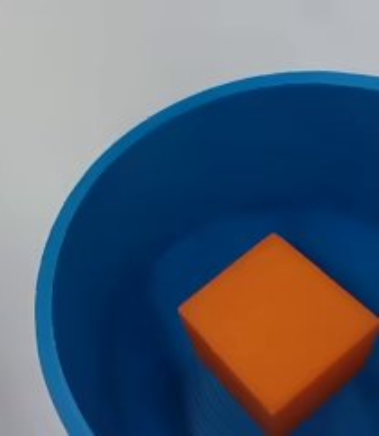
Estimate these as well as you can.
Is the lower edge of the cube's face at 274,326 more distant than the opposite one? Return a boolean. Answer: False
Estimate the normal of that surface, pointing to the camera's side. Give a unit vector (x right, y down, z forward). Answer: (-0.14, -0.53, -0.83)
